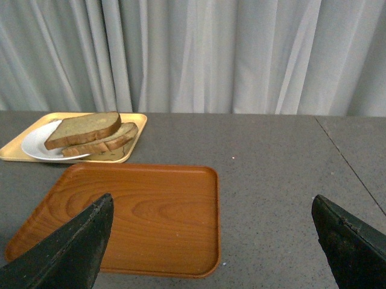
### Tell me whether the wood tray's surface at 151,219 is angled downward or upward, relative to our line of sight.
up

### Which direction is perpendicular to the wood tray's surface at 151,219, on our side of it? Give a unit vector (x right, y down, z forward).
[-0.02, -0.84, -0.55]

